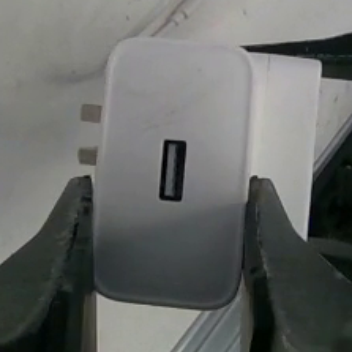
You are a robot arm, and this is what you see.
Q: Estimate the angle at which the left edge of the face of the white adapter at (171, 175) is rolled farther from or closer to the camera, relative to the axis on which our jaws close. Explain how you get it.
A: Normal (right, down, forward): [-0.02, 0.04, -1.00]
Line between the fingertips: [1.00, 0.01, -0.05]
Result: 2° closer.
